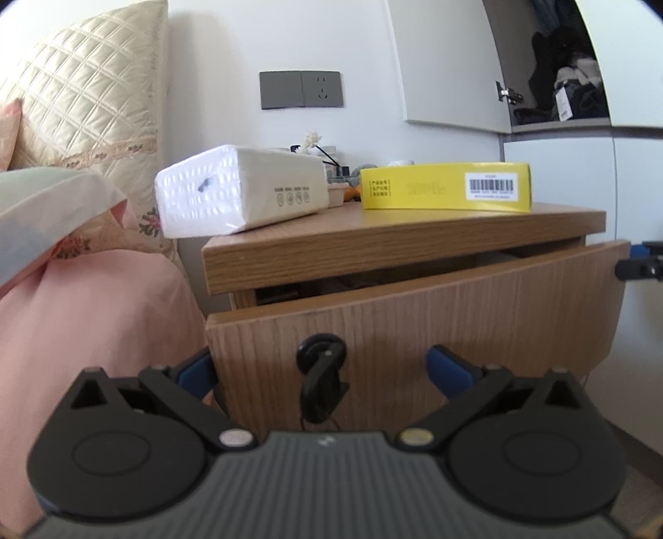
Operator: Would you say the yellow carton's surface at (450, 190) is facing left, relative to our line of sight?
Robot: Yes.
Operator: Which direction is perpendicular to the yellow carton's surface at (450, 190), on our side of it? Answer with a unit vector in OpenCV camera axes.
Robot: x=-0.62, y=0.26, z=-0.74
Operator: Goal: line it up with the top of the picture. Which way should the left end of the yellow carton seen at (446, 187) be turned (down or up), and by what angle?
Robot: Turn it down by 1 deg.
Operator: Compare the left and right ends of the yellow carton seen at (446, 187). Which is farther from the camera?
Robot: The left end.
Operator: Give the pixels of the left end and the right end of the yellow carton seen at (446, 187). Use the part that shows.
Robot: (360, 187) and (530, 191)
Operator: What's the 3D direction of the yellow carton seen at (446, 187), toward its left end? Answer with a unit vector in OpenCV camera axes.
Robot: x=-0.78, y=-0.12, z=0.62
